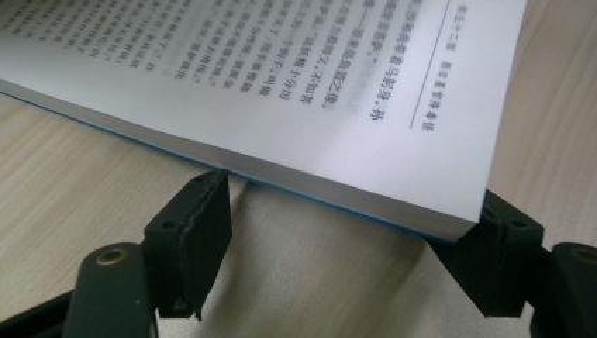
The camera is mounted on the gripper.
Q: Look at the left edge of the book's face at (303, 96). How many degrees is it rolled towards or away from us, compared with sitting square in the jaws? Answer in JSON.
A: {"direction": "away", "degrees": 8}
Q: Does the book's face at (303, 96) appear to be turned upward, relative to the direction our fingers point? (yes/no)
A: yes
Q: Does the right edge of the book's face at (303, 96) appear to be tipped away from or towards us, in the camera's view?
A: towards
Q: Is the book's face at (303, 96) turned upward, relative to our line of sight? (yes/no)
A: yes
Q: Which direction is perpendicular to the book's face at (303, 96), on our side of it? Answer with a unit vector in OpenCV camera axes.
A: (-0.14, -0.36, -0.92)
